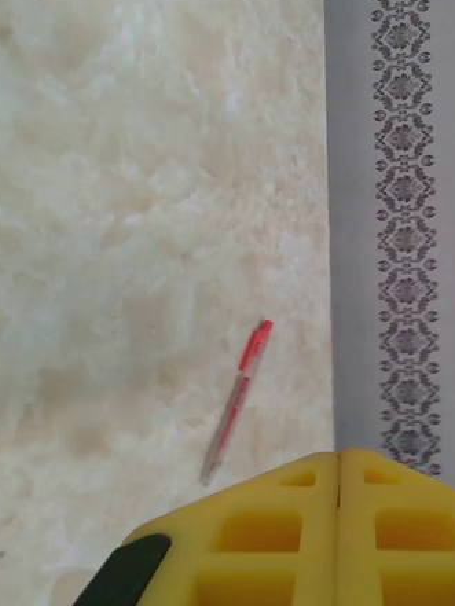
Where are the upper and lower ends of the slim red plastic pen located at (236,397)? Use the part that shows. (266,319) and (204,482)
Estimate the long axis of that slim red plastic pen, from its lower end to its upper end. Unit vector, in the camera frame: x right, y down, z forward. [0.35, -0.82, 0.46]
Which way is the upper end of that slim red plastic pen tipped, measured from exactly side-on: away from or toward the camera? away
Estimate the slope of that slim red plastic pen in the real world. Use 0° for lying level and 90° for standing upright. 2 degrees
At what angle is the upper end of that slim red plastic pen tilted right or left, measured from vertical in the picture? right by 21 degrees
